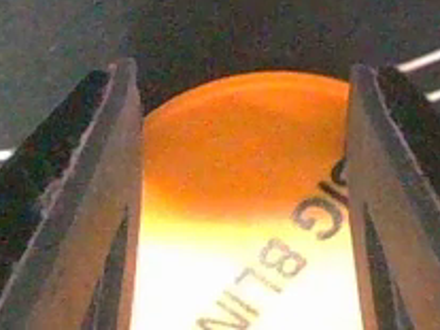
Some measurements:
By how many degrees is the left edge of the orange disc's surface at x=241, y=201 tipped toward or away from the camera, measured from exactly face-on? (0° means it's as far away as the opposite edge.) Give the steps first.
Normal (right, down, forward): [-0.03, 0.51, -0.86]
Result: Away by 1 degree
